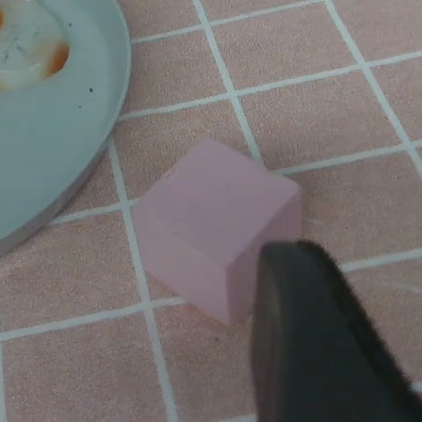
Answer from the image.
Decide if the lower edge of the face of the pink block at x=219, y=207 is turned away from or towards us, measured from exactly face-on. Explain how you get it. Normal (right, down, forward): x=-0.12, y=-0.57, z=-0.81
Result: towards us
